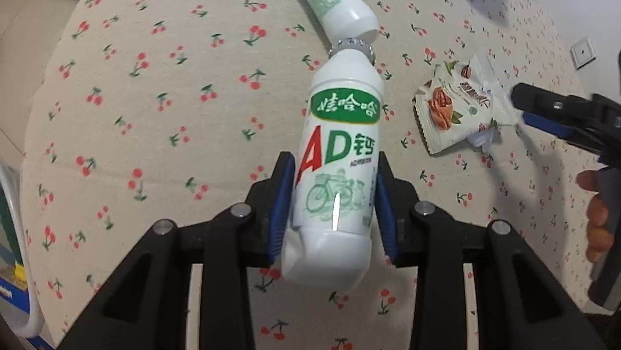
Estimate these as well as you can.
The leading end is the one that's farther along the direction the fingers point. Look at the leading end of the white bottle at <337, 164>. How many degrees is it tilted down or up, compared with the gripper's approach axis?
Up by 39°.
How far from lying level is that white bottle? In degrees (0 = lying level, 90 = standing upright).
7°.
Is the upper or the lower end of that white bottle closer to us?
The lower end.
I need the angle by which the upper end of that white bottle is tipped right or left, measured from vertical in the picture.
Right by 7°.
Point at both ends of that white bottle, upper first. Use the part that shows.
<351, 38> and <321, 287>
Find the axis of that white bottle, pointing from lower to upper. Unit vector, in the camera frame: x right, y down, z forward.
x=0.16, y=-0.94, z=0.30
